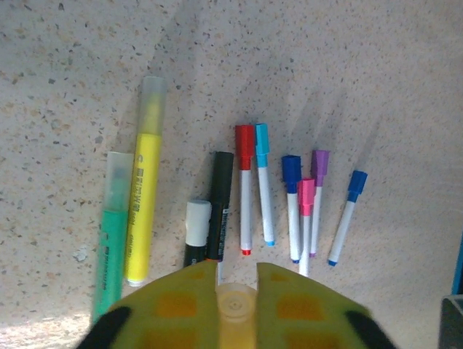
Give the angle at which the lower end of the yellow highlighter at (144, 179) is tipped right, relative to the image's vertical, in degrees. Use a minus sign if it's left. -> -6
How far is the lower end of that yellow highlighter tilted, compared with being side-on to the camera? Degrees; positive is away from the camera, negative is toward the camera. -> 7
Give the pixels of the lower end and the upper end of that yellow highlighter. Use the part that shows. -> (134, 286) and (155, 76)
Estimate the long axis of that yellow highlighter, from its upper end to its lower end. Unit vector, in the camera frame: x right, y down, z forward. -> [-0.12, 0.99, 0.06]
